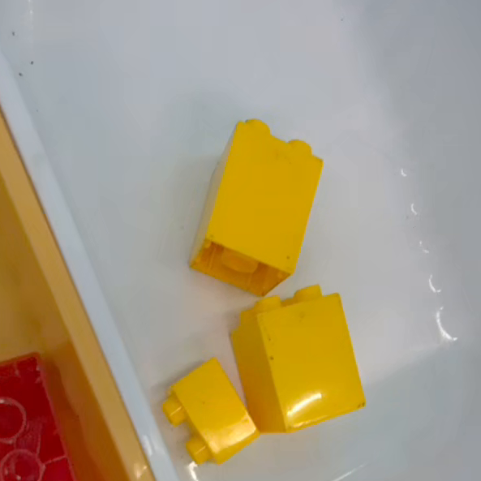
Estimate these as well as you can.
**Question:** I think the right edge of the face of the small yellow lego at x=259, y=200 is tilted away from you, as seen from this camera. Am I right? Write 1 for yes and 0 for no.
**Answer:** 1

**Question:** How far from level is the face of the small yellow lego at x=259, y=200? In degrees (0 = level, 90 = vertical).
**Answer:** 2°

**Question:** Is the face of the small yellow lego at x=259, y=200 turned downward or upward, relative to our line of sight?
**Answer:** Upward

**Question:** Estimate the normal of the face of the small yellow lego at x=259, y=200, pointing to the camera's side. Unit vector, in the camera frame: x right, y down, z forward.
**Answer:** x=0.29, y=-0.32, z=-0.91

